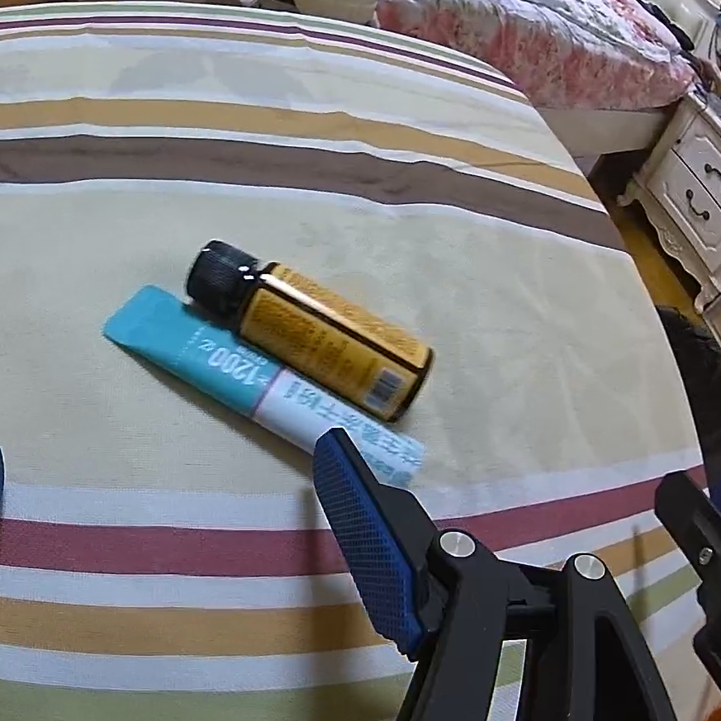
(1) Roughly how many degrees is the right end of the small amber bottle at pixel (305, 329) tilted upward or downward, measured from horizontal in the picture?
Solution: 30 degrees down
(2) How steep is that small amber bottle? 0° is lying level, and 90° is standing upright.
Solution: 1 degree
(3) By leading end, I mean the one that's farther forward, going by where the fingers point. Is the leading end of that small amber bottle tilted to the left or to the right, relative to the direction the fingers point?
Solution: Left
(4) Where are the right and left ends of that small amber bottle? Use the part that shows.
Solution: (416, 395) and (192, 264)
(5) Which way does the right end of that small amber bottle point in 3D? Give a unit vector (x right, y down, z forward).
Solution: [0.86, 0.51, 0.05]
